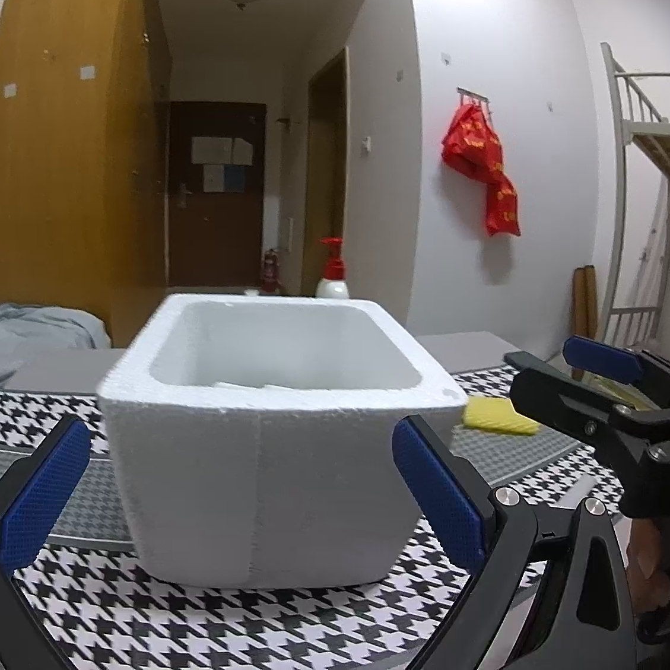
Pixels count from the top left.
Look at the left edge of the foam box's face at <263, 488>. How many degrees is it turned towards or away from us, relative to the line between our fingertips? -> Away from us by 2 degrees
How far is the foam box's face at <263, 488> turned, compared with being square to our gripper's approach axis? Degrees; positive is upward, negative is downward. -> -3
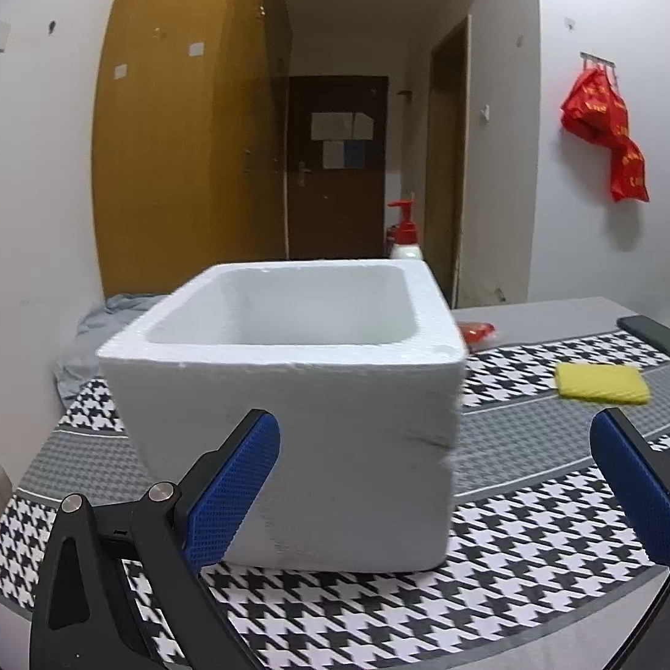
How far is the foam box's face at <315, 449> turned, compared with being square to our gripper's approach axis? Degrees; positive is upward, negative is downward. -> -4
